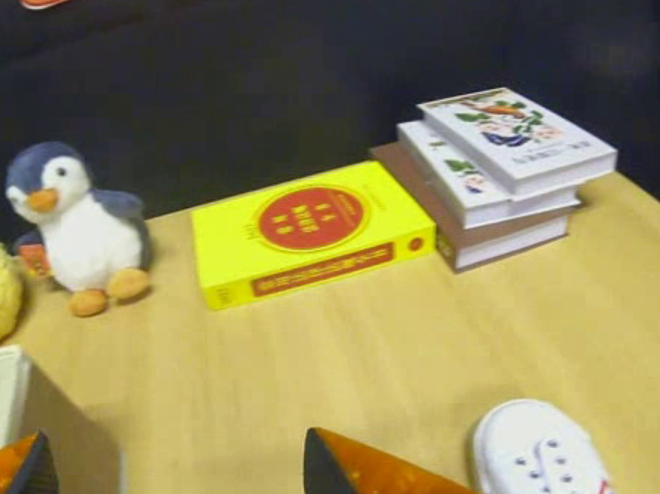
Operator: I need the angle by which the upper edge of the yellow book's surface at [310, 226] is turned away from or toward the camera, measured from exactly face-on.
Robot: 54 degrees away
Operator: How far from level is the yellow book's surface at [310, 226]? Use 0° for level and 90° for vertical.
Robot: 0 degrees
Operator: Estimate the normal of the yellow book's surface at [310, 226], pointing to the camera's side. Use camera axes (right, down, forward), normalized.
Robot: x=-0.12, y=-0.77, z=-0.62
